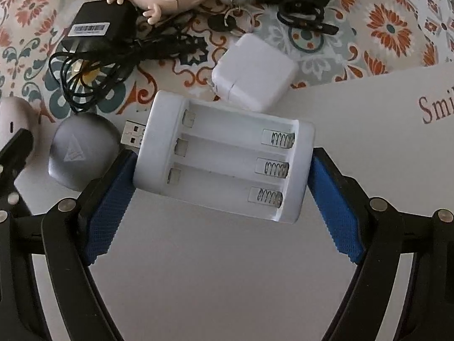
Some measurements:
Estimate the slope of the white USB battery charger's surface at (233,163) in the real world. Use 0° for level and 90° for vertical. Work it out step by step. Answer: Normal (right, down, forward): x=0.02, y=0.00, z=-1.00
Up: x=-0.01, y=-0.06, z=-1.00
Result: 4 degrees
